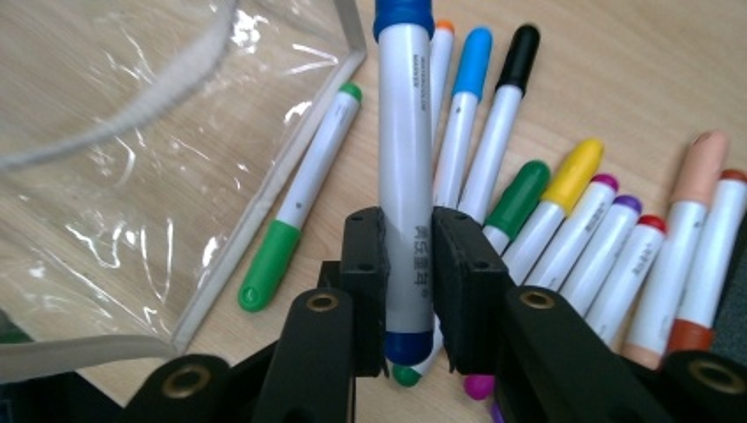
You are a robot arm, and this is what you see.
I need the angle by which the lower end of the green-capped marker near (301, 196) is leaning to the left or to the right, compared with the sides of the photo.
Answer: Left by 25 degrees.
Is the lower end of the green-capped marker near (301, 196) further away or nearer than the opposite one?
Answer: Nearer.
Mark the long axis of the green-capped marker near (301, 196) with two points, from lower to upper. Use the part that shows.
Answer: (248, 310) and (353, 84)
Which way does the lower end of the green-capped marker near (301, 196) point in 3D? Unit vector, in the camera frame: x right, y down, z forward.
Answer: [-0.37, 0.90, -0.22]
